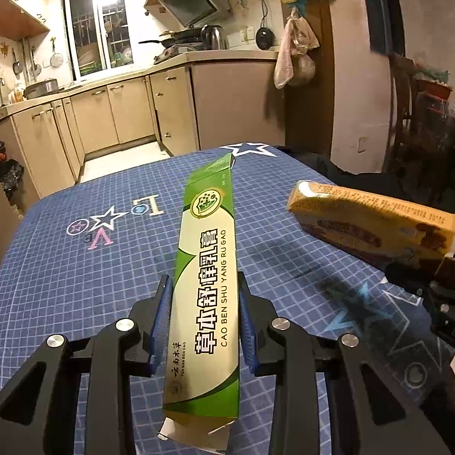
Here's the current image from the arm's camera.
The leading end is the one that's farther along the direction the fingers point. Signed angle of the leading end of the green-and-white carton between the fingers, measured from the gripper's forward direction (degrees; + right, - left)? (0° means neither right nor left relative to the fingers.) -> 3
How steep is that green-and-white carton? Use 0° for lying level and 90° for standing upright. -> 13 degrees
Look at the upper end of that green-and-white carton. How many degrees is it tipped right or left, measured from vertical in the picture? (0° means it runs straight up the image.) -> 2 degrees right
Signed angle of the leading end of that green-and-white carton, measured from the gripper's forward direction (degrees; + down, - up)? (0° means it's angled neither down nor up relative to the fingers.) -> -34
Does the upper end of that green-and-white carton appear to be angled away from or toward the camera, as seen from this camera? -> away from the camera
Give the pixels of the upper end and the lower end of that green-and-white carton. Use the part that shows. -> (x=209, y=153) and (x=197, y=452)
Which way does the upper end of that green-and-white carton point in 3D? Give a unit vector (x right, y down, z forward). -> (-0.03, -0.79, 0.62)
